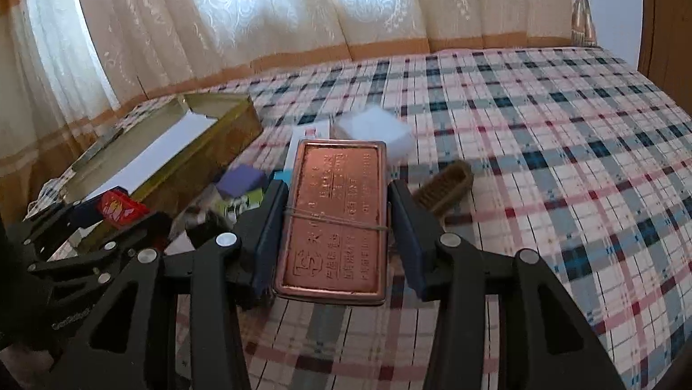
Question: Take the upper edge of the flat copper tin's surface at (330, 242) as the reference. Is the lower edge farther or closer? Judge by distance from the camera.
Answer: closer

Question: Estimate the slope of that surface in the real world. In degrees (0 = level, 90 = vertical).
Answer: 24°

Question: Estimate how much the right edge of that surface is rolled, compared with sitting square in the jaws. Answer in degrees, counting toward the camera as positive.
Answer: 4

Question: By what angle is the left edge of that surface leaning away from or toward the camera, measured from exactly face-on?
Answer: 5° away

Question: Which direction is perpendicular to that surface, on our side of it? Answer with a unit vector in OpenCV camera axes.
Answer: (-0.04, -0.36, -0.93)

